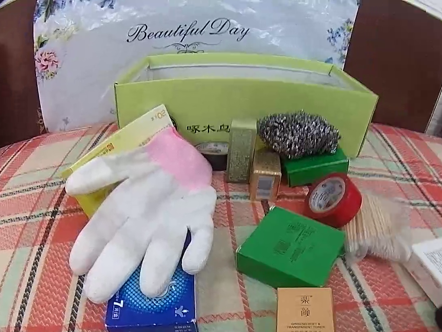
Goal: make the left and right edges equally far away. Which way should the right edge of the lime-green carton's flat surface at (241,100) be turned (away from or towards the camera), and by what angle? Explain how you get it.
Normal (right, down, forward): x=0.04, y=0.54, z=-0.84
Result: turn it 5 degrees towards the camera
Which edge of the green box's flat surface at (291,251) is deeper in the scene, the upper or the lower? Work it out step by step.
Normal (right, down, forward): x=0.01, y=-0.85, z=-0.52
Result: upper
